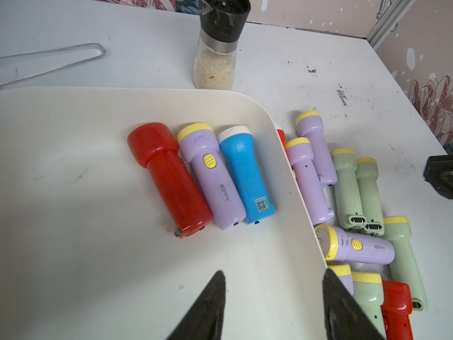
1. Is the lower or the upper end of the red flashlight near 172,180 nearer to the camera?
the lower end
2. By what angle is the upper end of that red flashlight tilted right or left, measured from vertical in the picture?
30° left
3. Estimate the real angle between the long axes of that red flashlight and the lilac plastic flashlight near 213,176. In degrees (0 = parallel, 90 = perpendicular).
8°
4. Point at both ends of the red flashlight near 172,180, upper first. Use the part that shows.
140,125 and 201,229
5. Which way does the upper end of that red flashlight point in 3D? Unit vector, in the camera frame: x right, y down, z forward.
[-0.53, -0.82, 0.21]
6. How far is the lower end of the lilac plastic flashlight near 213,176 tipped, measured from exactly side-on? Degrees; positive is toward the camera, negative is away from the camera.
17
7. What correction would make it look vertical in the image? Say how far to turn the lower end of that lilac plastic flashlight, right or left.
turn it 24° left
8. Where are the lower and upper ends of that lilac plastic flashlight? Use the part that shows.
235,225 and 190,125
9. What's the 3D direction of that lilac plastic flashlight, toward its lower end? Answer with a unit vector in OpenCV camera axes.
[0.41, 0.87, -0.28]
